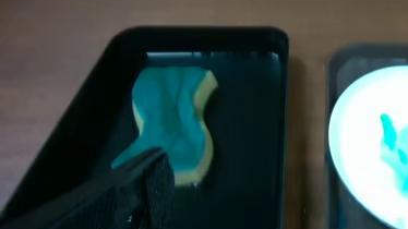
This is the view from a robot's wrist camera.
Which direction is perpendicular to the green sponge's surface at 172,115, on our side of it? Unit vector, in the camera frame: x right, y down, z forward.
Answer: x=-0.20, y=-0.59, z=-0.78
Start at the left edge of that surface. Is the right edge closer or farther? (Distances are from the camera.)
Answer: Closer.
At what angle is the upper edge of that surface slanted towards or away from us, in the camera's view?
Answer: Away by 38 degrees.
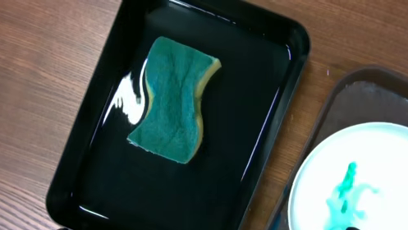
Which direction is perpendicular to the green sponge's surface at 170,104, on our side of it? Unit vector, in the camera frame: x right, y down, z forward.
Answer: x=-0.05, y=-0.09, z=-1.00
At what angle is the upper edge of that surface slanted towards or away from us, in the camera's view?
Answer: Away by 7 degrees.
